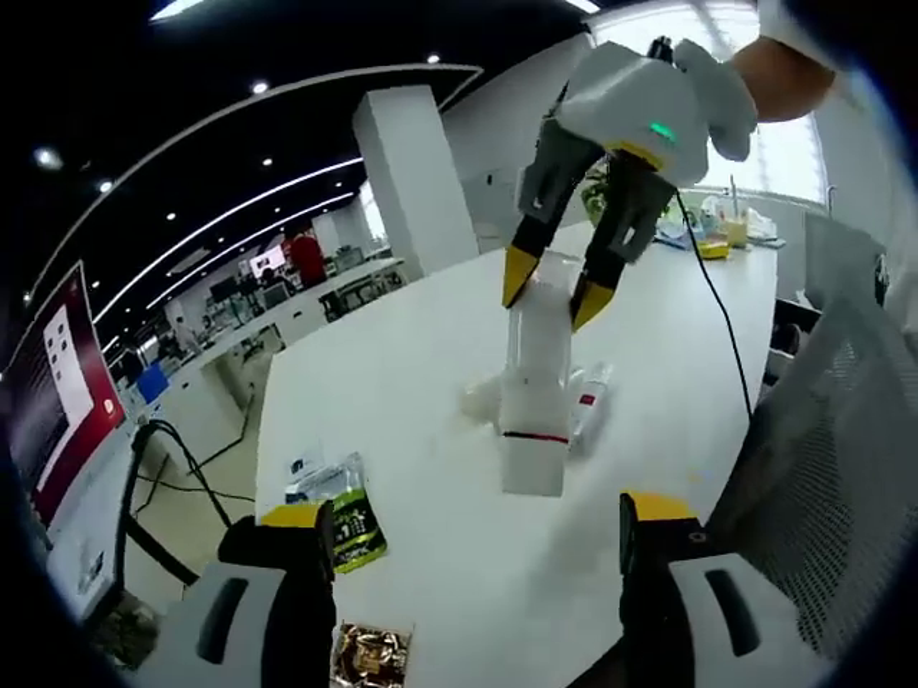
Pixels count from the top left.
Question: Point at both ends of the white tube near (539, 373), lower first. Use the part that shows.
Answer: (526, 494) and (544, 251)

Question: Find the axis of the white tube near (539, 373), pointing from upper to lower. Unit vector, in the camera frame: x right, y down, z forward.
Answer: x=-0.17, y=0.89, z=-0.43

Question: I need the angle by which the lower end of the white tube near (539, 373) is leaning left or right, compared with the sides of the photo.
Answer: left by 4°

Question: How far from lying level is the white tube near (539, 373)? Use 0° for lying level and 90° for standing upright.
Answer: 32°

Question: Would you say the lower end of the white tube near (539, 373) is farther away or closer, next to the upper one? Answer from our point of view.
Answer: closer

